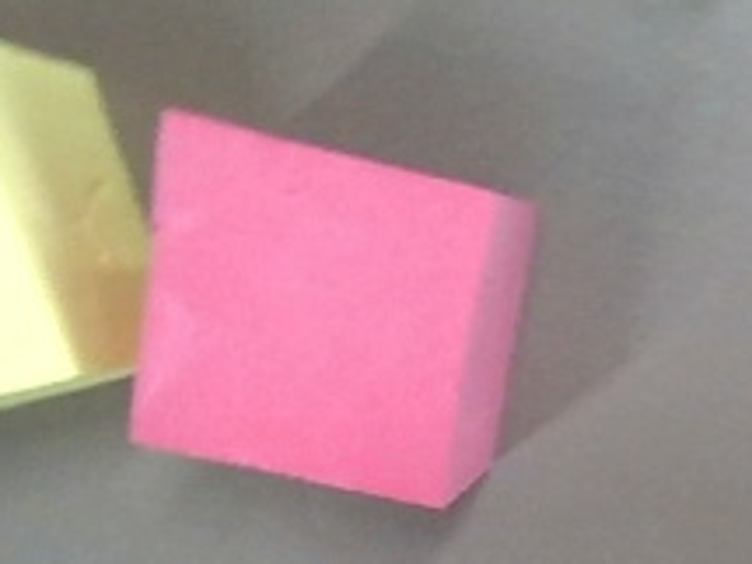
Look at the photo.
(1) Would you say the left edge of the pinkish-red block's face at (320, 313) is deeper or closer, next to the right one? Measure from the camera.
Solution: deeper
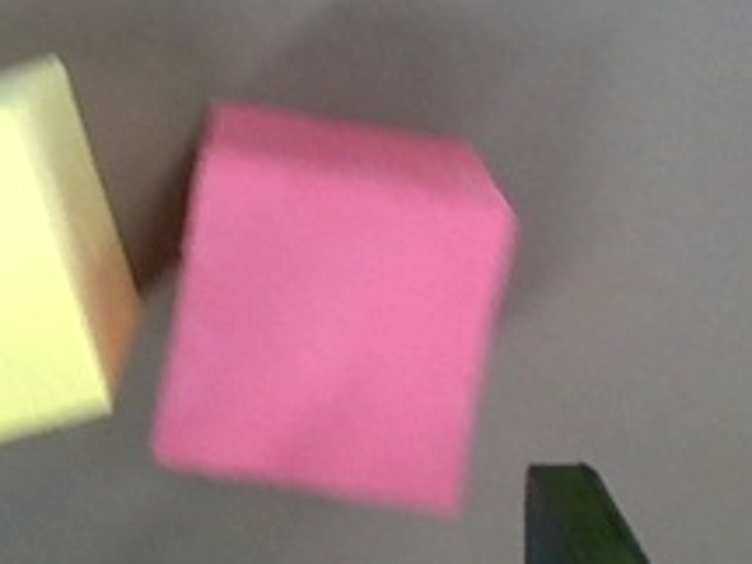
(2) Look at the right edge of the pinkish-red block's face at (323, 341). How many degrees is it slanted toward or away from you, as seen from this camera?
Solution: away by 1 degree
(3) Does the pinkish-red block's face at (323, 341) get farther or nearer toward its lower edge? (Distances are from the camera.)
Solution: farther
